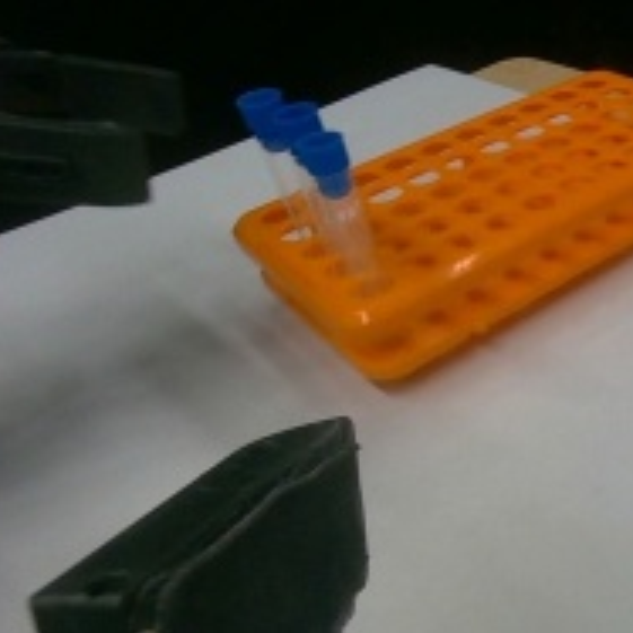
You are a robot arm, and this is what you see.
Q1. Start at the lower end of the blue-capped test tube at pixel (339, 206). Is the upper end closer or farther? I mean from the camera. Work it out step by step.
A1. Ends: upper (317, 132); lower (360, 276)
Axis, lower to upper (right, down, forward): [-0.24, -0.73, -0.64]
Result: Closer

